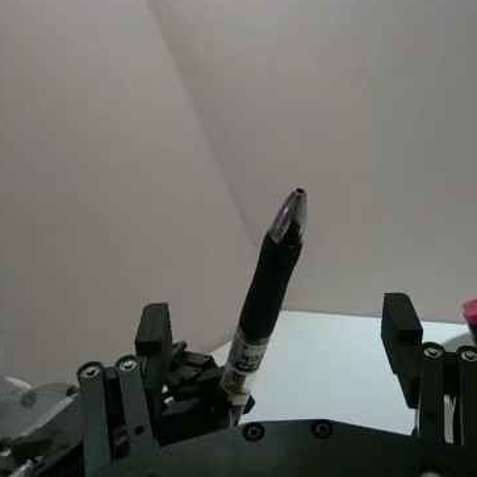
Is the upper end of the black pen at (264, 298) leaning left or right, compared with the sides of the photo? right
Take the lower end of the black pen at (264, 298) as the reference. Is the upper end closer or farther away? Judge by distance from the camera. closer
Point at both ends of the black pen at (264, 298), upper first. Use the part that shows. (300, 188) and (224, 420)
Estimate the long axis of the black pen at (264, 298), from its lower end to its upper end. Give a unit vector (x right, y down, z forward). [0.20, -0.75, -0.63]
